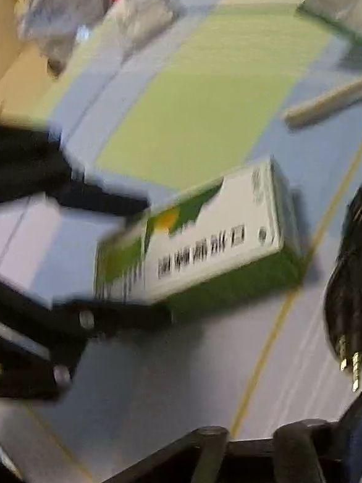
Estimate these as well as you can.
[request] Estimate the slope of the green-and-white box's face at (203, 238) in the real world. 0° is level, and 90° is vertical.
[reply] 4°
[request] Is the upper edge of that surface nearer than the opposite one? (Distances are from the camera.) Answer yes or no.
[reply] no
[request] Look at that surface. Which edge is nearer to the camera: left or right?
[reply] right
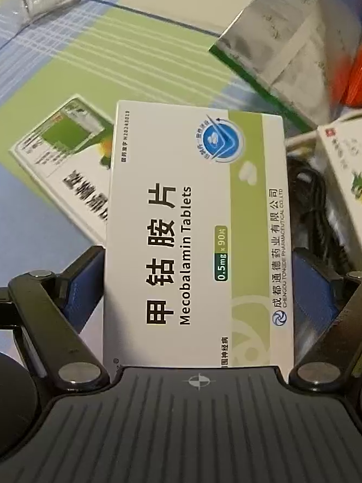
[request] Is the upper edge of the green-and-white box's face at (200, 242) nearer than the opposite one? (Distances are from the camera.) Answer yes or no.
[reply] no
